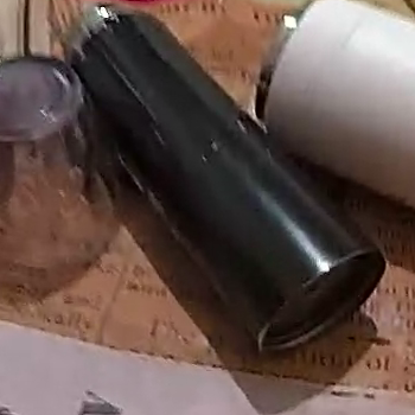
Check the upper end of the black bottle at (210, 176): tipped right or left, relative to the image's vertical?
Left.

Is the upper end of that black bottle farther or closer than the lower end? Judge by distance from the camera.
Farther.

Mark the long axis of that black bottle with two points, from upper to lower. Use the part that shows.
(90, 16) and (332, 333)

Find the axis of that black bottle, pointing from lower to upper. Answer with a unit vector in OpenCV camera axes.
[-0.50, -0.69, 0.53]

